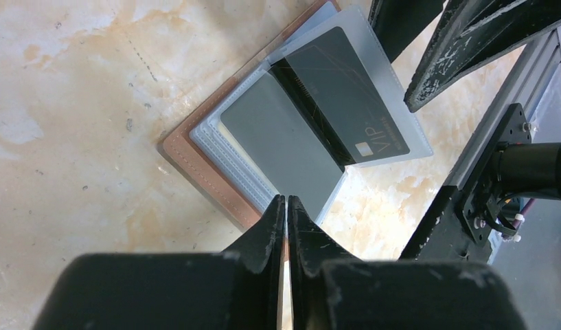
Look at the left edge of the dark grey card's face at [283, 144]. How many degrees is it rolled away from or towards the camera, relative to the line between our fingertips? Towards by 38°
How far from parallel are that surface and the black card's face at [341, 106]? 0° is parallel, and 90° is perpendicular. 77°
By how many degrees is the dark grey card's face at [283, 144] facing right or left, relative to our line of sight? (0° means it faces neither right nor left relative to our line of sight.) Right by 38°
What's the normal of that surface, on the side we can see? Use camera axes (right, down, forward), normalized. x=0.60, y=-0.06, z=-0.80
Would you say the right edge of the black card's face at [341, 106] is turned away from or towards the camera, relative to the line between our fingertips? Towards
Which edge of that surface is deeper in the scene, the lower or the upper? Lower
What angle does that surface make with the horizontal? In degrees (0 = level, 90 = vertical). 71°
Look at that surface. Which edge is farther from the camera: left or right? Left
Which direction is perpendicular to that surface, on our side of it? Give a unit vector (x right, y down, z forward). x=-0.41, y=0.66, z=-0.63
